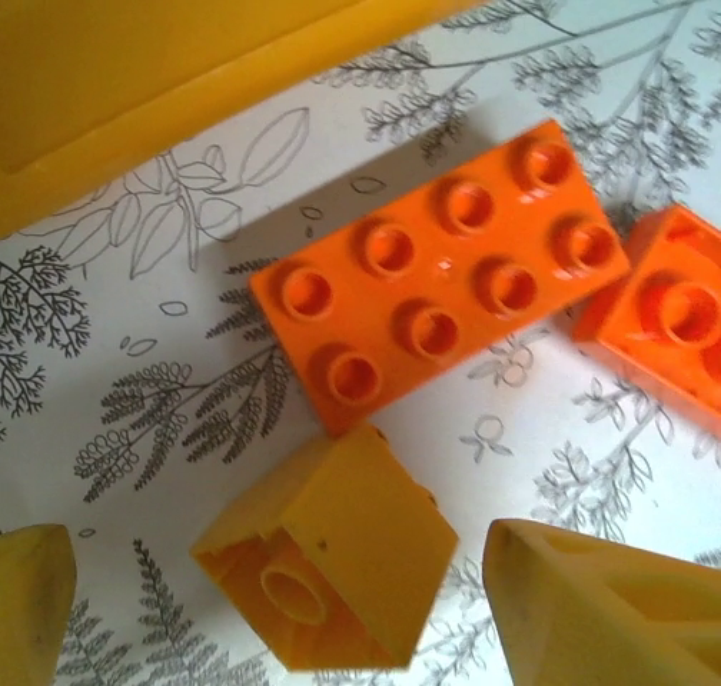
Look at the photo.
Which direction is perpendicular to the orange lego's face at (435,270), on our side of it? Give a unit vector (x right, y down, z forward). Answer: x=0.21, y=-0.01, z=-0.98
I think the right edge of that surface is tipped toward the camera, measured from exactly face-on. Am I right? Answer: Nope
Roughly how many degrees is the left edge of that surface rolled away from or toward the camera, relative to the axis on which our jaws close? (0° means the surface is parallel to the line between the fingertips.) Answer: Toward the camera by 3°
